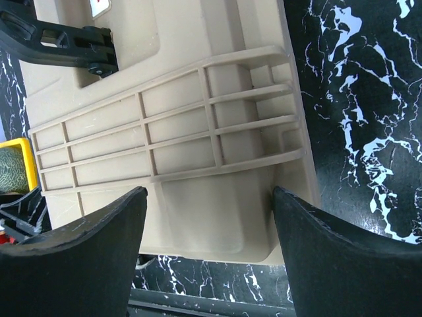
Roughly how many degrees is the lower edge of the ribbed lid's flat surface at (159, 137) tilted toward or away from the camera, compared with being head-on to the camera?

7° away.

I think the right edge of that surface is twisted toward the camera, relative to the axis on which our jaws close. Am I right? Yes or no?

Yes.

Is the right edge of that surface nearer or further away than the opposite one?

Nearer.

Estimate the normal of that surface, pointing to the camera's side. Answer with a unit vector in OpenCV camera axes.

[-0.48, 0.15, -0.86]

